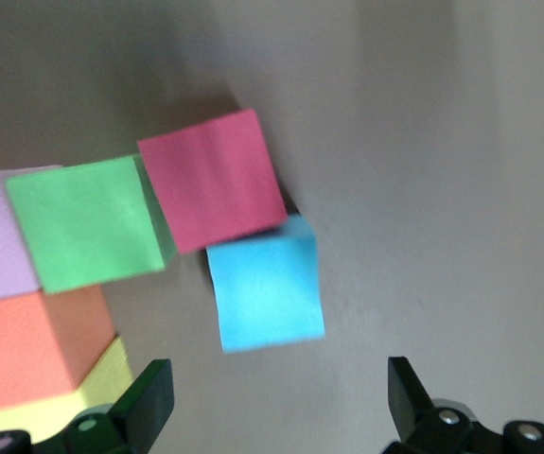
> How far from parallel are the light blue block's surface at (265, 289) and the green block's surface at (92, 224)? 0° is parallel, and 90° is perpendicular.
2 degrees
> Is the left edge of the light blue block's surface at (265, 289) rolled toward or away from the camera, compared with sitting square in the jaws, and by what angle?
Toward by 8 degrees
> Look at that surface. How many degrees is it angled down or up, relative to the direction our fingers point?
Down by 7 degrees
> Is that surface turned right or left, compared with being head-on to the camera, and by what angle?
Right by 3 degrees
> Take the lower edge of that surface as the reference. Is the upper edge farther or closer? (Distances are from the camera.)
Closer
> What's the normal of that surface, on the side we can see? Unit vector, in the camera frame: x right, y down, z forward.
x=0.06, y=0.24, z=-0.97
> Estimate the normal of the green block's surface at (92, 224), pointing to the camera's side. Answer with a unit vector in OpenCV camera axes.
x=0.08, y=0.21, z=-0.98
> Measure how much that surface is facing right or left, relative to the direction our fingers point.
Right by 9 degrees
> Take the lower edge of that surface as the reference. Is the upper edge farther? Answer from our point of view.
No
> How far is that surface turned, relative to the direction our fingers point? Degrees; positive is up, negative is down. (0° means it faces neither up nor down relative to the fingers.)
-6
